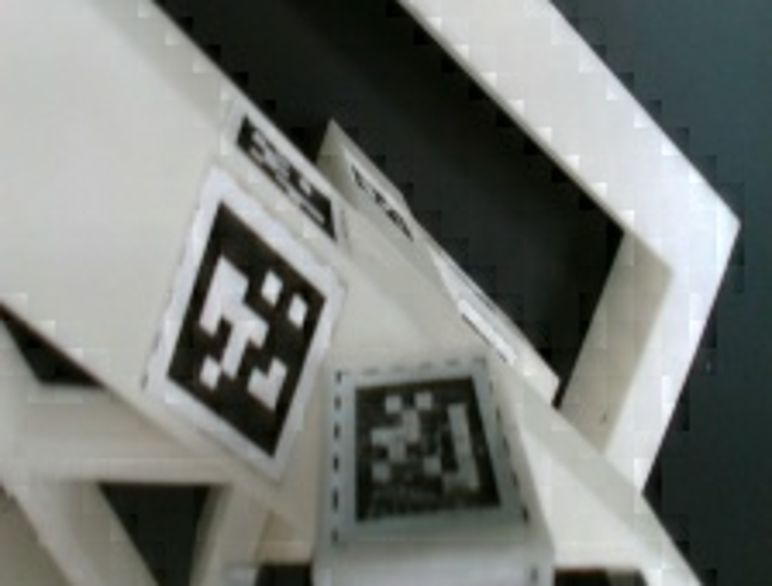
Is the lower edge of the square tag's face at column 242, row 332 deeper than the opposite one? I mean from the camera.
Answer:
yes
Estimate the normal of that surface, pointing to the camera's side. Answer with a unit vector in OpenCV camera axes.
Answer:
[0.19, 0.32, -0.93]
